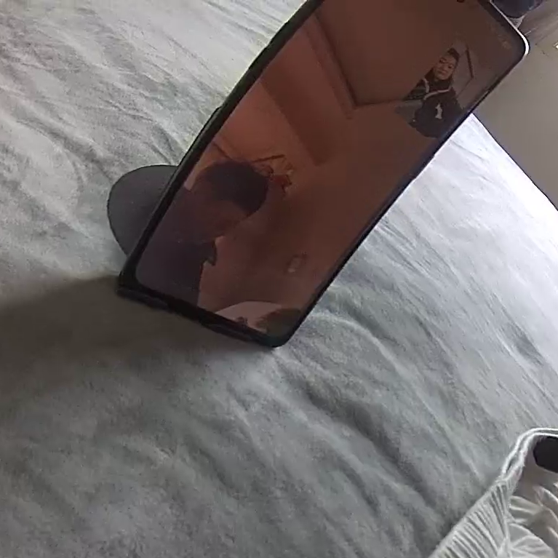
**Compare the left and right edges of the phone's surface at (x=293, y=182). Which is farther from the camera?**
The right edge.

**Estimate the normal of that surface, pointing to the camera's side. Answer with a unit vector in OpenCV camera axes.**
[0.25, 0.41, -0.88]

